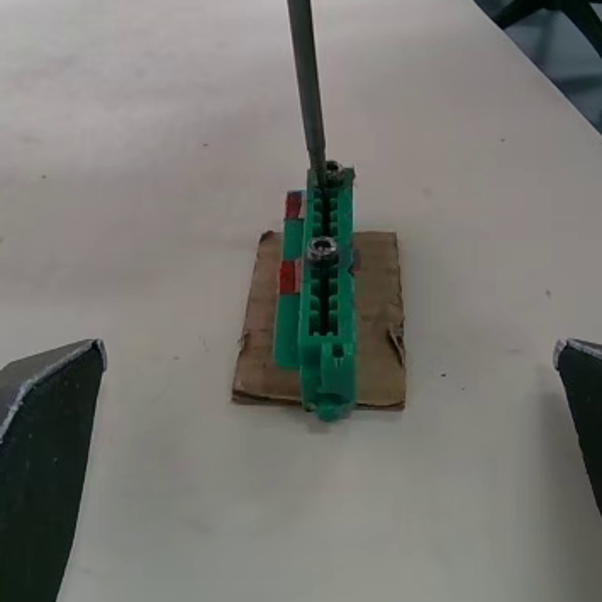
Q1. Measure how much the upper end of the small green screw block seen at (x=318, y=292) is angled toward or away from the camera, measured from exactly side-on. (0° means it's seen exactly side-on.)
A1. away from the camera by 34°

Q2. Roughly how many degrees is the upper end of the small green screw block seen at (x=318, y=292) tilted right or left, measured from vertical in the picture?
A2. 0°

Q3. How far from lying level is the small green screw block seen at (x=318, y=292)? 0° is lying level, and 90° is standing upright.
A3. 13°

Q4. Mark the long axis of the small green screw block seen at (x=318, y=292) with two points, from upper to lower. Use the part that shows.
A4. (x=318, y=161) and (x=317, y=421)

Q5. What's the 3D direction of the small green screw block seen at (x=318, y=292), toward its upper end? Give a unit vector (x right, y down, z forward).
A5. (0.02, -0.85, 0.53)

